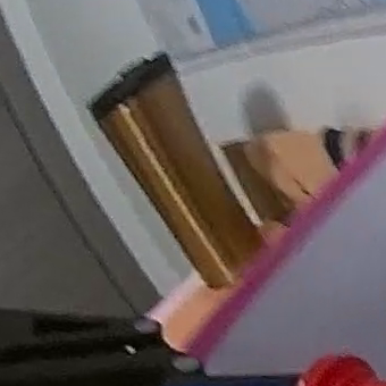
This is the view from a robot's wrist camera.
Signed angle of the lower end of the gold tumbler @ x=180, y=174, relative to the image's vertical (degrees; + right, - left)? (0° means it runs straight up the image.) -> 32
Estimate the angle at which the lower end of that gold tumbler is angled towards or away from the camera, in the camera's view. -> Away from the camera by 17 degrees.
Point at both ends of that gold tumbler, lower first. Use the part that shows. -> x=244, y=271 and x=123, y=73
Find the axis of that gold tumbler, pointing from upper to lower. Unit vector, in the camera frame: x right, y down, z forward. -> x=0.55, y=0.78, z=0.31
